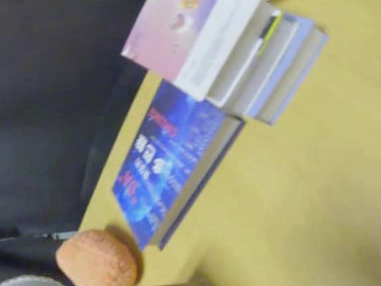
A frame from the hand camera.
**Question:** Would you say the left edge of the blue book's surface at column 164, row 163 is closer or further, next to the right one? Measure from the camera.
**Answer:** Further.

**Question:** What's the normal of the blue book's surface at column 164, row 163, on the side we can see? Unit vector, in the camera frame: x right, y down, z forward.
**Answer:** (-0.77, -0.20, -0.60)

